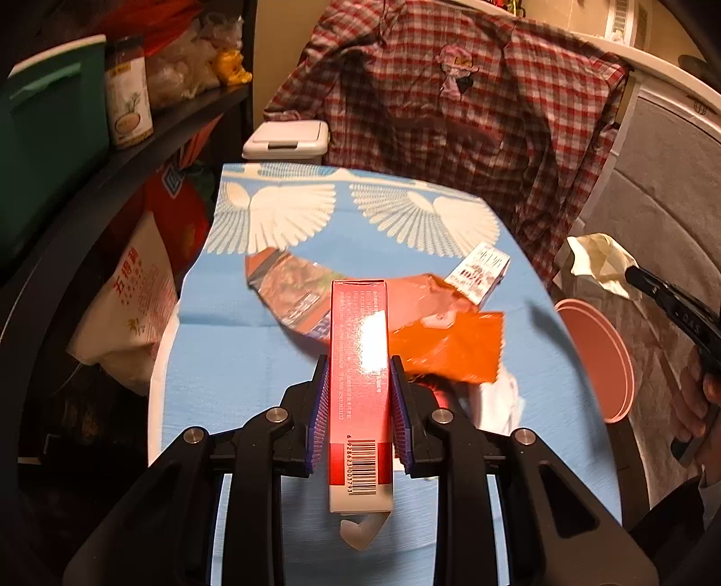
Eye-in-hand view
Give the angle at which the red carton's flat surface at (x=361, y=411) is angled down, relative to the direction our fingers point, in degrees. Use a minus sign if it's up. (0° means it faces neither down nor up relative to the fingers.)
-40
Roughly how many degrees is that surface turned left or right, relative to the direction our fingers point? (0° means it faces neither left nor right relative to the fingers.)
1° right
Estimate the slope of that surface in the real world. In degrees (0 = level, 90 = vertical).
16°
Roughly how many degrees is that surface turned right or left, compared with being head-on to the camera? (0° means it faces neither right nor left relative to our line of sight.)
2° right
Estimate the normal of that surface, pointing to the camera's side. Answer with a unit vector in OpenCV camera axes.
x=0.02, y=-0.43, z=-0.90
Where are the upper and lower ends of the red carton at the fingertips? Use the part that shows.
(x=359, y=280) and (x=359, y=513)
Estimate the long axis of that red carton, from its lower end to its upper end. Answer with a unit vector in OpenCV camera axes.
x=0.00, y=-0.90, z=0.43
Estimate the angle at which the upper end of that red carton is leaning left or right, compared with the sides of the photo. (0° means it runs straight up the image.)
0°
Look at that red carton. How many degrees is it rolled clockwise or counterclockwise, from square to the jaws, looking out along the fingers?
0°
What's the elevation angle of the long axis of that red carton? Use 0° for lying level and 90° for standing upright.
15°
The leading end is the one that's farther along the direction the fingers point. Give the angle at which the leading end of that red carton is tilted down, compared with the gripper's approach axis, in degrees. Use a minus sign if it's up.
-50
